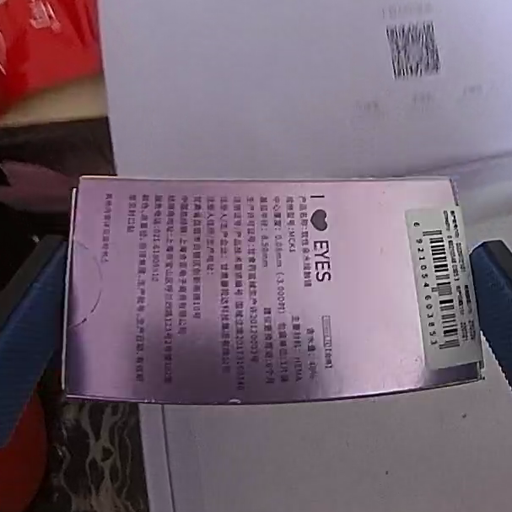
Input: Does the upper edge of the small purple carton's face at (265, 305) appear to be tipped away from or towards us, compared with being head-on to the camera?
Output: away from us
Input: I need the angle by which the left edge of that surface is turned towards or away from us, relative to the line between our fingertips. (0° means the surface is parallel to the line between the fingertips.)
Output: towards us by 5 degrees
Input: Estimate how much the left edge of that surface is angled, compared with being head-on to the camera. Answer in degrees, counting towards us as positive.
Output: 5
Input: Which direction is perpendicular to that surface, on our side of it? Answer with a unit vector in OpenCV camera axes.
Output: (0.08, -0.24, -0.97)
